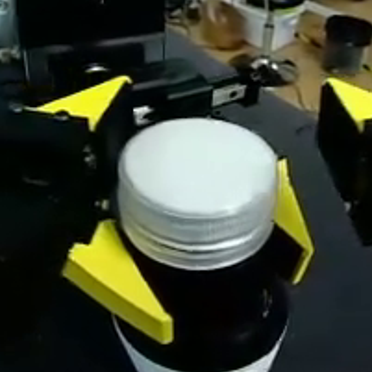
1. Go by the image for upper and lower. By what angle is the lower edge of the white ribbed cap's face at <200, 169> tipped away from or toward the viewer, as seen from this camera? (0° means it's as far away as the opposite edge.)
toward by 37°
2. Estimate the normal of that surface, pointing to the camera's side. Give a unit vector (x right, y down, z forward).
x=-0.01, y=-0.56, z=-0.83
